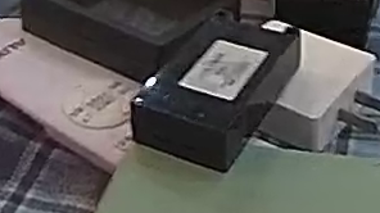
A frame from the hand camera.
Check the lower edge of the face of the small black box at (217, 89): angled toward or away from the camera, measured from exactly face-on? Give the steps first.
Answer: Normal (right, down, forward): (-0.01, -0.77, -0.64)
Result: Toward.
